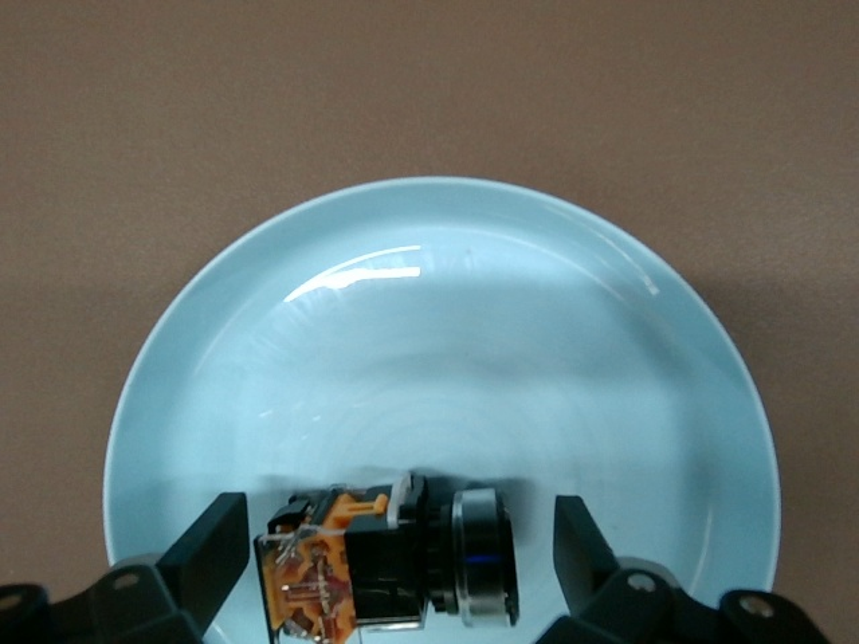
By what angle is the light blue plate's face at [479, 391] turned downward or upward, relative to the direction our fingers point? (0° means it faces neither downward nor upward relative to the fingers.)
0 degrees
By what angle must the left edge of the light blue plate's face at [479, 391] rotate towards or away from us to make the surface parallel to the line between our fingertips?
turn it 3 degrees towards us
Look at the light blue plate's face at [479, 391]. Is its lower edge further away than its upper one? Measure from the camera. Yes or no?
yes
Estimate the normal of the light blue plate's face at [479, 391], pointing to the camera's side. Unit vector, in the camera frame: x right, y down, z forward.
(-0.07, 0.07, -0.99)
